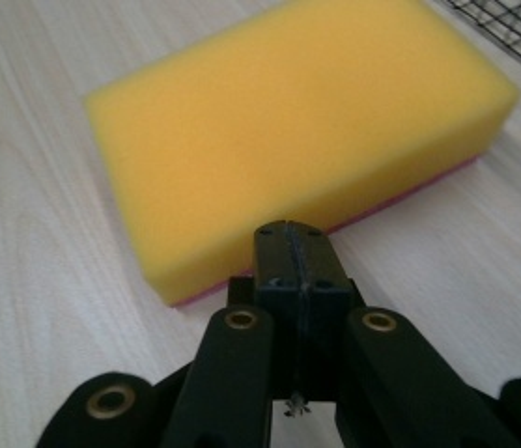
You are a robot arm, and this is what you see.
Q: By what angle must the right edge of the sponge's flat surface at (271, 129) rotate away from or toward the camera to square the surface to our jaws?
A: turn it 9° away from the camera
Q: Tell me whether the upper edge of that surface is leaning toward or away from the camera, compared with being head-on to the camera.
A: away from the camera
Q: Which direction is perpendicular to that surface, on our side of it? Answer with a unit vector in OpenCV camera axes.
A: (-0.12, -0.38, -0.92)
